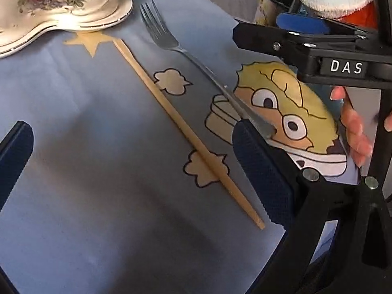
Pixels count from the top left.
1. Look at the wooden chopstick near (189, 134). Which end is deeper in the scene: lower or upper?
Upper
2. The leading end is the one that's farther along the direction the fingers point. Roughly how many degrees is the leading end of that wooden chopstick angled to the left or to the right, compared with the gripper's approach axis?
32° left
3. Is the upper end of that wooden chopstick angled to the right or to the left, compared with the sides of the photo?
Left
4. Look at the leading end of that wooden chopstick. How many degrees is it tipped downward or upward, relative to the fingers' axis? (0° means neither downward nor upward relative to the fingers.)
28° up
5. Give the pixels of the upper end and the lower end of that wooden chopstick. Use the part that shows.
(114, 38) and (263, 228)
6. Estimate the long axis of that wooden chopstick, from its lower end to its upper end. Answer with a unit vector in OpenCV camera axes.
x=-0.60, y=-0.77, z=0.23
